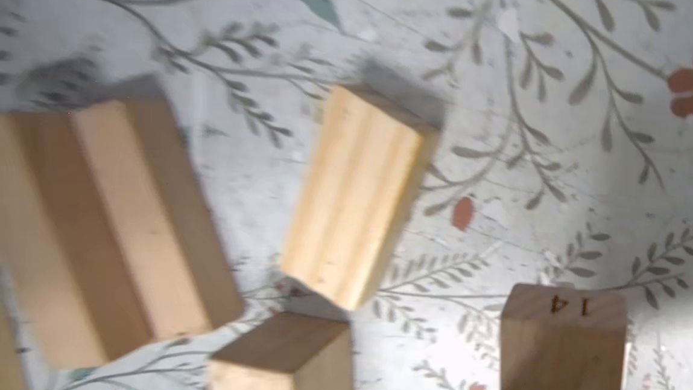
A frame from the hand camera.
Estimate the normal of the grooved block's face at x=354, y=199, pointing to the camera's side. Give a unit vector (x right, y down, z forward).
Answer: (-0.58, 0.20, -0.79)
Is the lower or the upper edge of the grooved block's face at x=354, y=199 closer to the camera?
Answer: The upper edge
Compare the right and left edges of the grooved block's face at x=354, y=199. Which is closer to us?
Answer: The right edge
